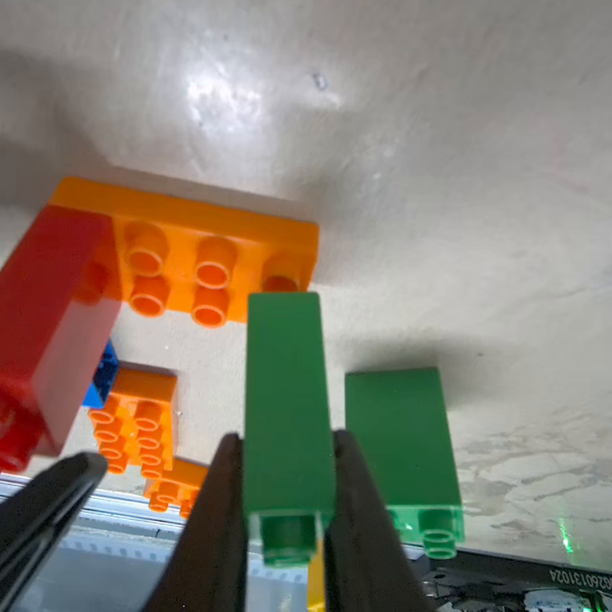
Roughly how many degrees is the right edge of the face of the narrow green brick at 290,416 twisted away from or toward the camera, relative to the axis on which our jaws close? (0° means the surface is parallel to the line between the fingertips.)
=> 2° away from the camera
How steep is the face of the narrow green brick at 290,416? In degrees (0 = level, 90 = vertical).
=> 83°
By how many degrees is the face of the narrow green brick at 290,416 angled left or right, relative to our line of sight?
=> 3° right
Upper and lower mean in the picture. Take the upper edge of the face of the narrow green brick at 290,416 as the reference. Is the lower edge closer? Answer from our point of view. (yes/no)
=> yes
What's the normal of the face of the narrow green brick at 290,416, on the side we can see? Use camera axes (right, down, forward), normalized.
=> x=0.07, y=-0.48, z=-0.87
